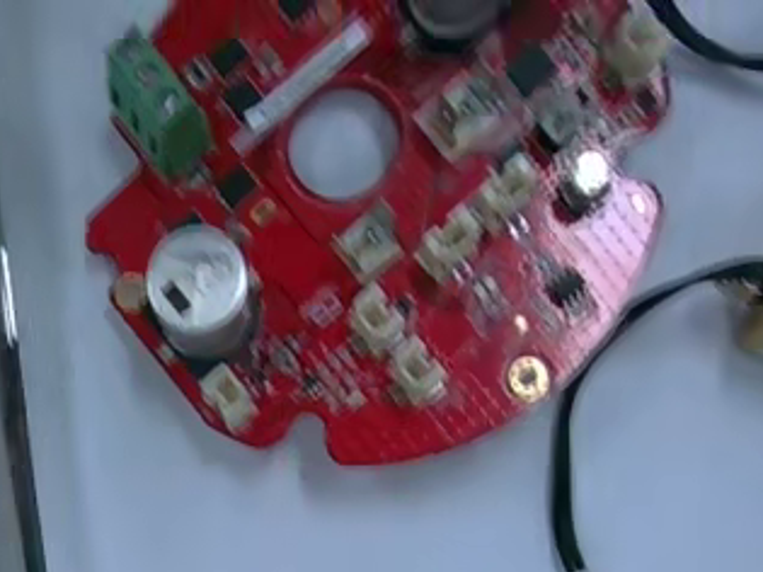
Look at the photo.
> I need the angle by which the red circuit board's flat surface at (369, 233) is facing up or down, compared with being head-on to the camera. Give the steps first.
Normal (right, down, forward): x=0.02, y=-0.35, z=-0.94
Result: Up by 23°
